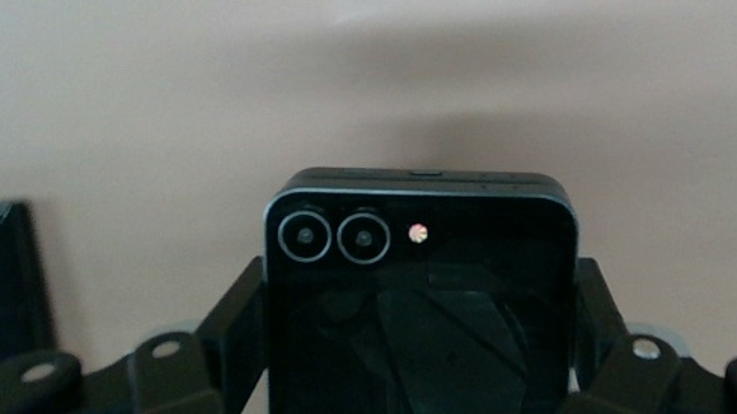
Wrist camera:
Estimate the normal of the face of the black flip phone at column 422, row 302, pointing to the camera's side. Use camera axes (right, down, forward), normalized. x=-0.14, y=0.34, z=-0.93
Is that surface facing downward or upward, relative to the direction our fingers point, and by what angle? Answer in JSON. {"direction": "down", "degrees": 1}
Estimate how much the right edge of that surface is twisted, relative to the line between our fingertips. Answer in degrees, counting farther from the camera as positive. 1
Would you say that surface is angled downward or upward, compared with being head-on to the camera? down
